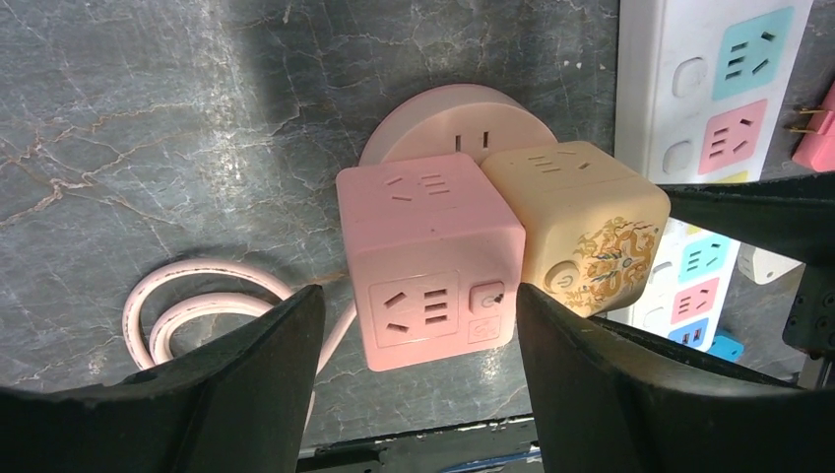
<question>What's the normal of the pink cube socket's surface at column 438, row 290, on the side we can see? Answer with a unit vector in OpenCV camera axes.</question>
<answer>[0.26, 0.47, -0.84]</answer>
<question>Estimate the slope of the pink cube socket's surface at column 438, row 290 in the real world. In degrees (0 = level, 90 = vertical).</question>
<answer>5°</answer>
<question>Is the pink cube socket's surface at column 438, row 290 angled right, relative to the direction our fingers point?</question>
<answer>Yes</answer>
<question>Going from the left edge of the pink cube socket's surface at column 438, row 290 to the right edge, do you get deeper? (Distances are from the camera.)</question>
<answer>Yes</answer>
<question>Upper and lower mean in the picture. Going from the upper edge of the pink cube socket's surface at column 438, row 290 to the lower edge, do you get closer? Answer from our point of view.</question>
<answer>No</answer>
